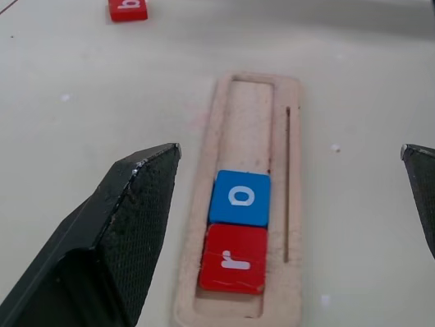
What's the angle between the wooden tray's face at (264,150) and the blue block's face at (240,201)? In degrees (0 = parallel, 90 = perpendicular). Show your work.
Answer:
Normal (right, down, forward): x=0.01, y=-0.50, z=-0.87
Other normal: x=0.00, y=-0.51, z=-0.86
Result: 1 degree
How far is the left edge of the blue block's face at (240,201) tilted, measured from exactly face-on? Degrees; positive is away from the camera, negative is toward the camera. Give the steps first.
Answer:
Normal (right, down, forward): x=0.00, y=-0.51, z=-0.86
Result: -3
